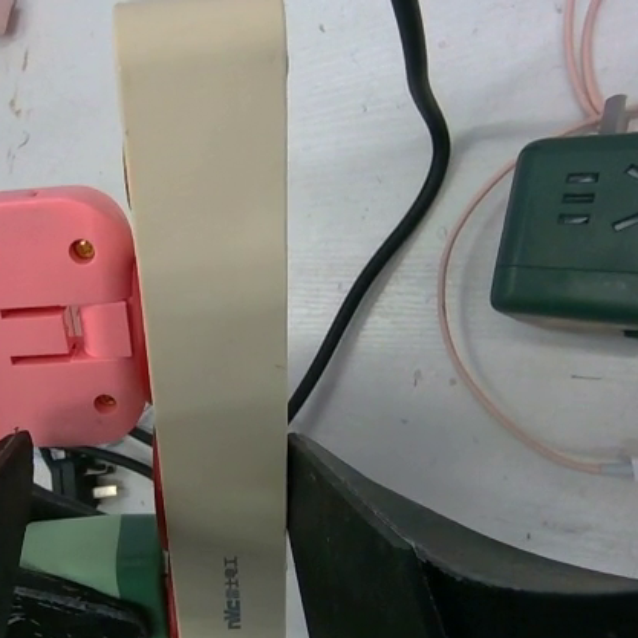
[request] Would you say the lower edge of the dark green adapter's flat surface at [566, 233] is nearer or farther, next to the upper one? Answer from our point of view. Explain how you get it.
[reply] Normal (right, down, forward): [-0.50, -0.12, -0.86]
Result: nearer
